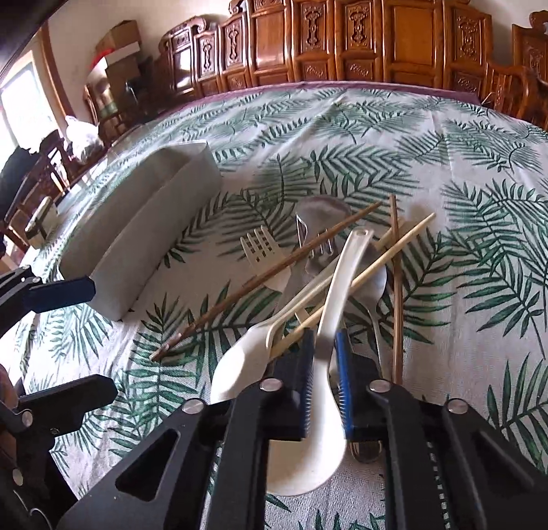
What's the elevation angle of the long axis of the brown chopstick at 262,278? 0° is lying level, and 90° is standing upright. 8 degrees.
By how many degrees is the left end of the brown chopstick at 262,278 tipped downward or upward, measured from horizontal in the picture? Downward by 35 degrees.
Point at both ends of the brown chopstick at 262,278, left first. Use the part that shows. 150,360 and 380,201
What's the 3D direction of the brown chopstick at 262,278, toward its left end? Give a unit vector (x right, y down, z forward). x=-0.83, y=0.56, z=0.05
